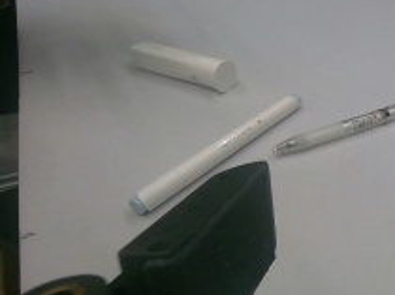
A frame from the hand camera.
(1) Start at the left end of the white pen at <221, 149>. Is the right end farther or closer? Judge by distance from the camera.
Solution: farther
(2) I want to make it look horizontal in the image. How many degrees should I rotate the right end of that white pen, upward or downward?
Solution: turn it downward by 34 degrees
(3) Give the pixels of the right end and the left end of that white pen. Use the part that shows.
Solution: <298, 98> and <133, 208>
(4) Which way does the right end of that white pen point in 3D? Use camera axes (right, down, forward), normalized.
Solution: (0.71, -0.50, 0.50)
